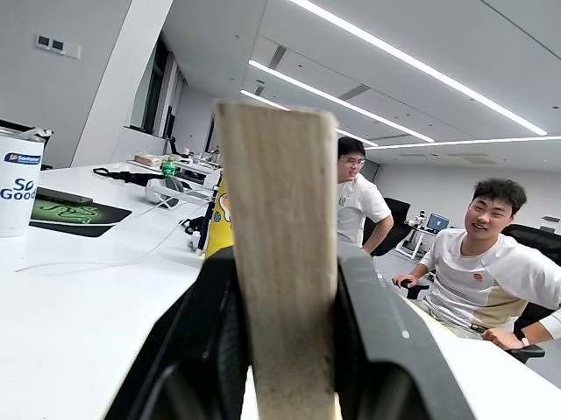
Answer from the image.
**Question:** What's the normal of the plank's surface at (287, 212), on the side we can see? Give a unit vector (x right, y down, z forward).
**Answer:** (-0.03, 0.12, -0.99)

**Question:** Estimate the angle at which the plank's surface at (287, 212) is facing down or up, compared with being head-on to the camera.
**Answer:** 7° down

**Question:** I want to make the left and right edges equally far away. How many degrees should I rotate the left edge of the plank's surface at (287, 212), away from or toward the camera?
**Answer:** 0°

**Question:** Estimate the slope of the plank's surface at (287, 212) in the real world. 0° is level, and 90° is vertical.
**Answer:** 89°

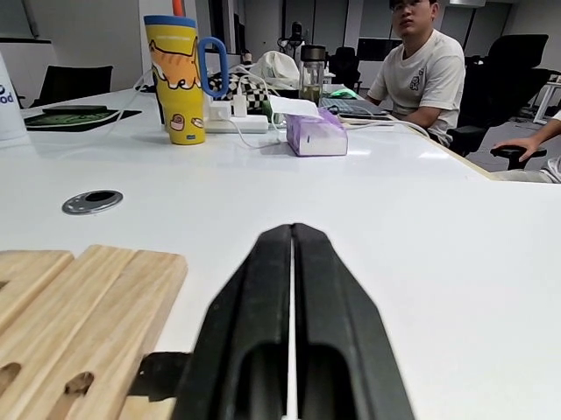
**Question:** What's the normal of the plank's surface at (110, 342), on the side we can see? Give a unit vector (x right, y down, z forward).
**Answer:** (0.07, -0.87, -0.48)

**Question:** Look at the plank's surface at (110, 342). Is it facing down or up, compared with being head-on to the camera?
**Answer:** Up

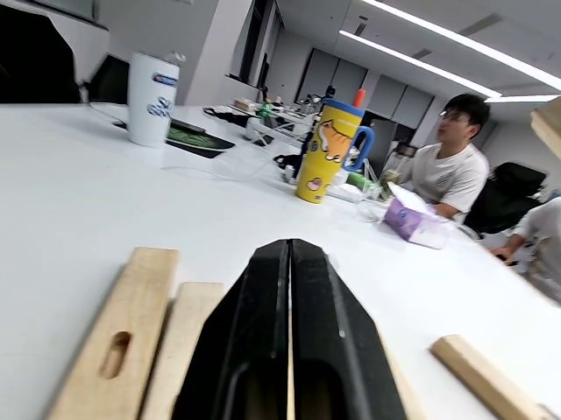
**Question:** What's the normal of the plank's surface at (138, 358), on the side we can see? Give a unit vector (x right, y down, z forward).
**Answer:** (0.31, -0.88, -0.35)

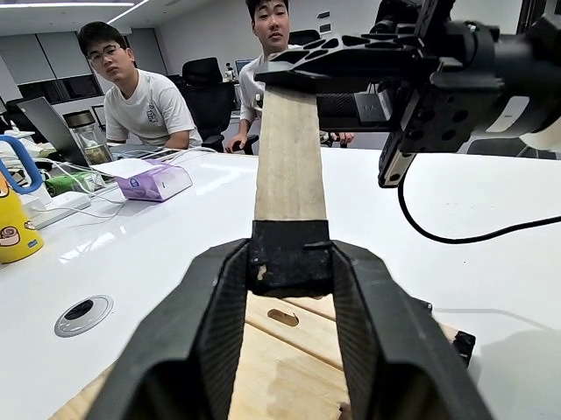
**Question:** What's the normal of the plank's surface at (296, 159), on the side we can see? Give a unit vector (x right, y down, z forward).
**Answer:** (0.05, -0.56, -0.83)

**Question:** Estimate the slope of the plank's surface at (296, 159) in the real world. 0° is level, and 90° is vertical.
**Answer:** 31°

